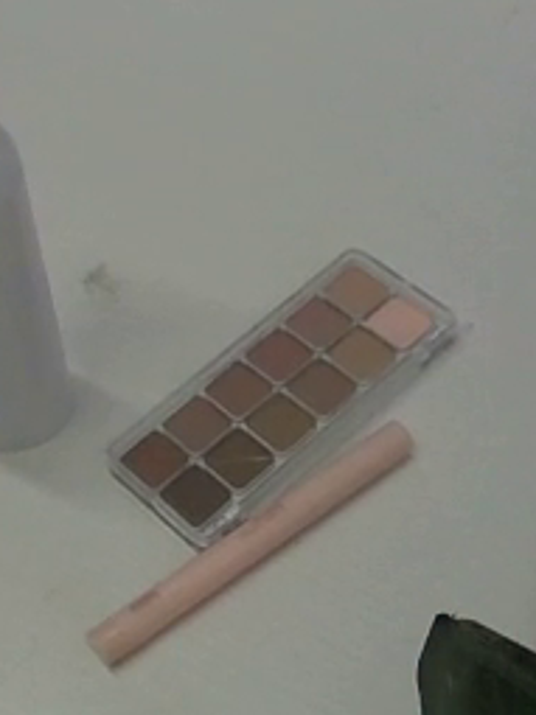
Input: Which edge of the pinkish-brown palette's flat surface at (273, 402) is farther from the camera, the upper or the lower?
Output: Upper.
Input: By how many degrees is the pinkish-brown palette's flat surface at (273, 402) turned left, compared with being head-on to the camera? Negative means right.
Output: -2
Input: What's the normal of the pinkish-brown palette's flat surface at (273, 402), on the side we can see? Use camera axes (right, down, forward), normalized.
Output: [0.02, -0.60, -0.80]
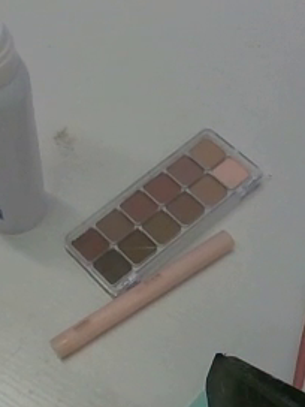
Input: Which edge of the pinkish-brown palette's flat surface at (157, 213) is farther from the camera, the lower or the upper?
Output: Upper.
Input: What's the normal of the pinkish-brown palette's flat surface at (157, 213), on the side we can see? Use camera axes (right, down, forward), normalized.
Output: [0.09, -0.53, -0.84]
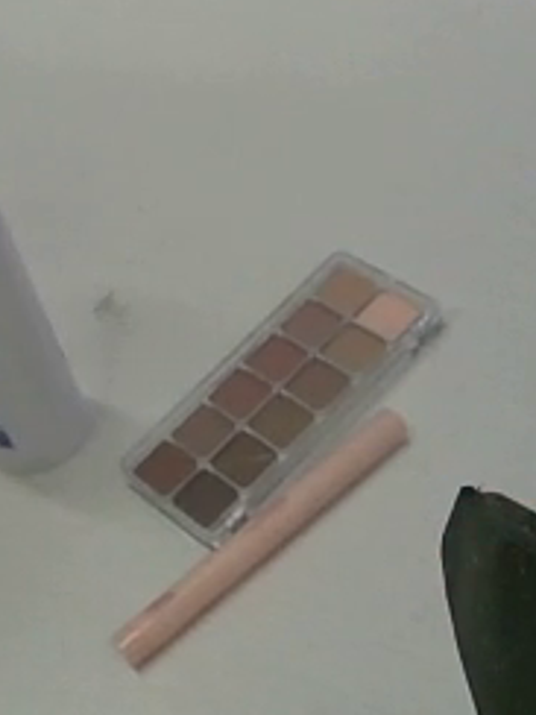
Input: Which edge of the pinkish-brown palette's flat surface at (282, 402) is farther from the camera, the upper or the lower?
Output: Upper.
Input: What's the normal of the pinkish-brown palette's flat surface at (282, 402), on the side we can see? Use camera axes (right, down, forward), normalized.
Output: [-0.12, -0.61, -0.78]
